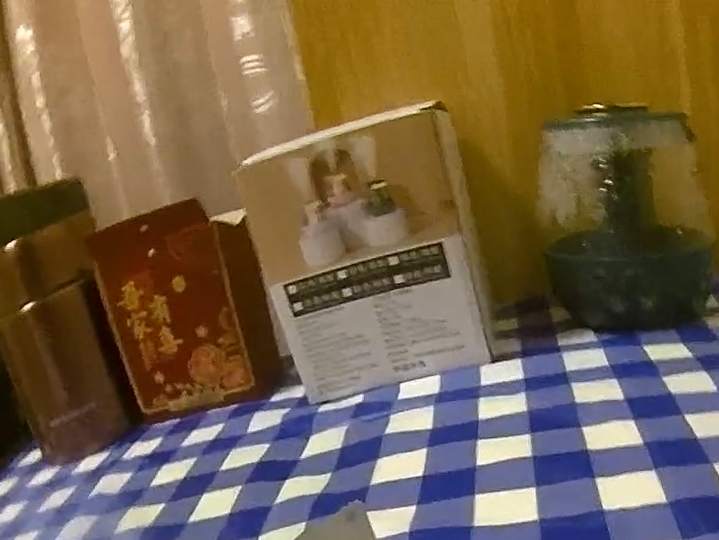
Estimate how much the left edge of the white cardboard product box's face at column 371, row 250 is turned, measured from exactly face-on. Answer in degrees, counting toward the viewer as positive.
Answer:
-10
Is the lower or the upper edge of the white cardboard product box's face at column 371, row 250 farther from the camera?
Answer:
Lower
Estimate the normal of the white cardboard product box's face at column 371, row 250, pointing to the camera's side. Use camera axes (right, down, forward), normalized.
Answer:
[-0.19, 0.20, -0.96]
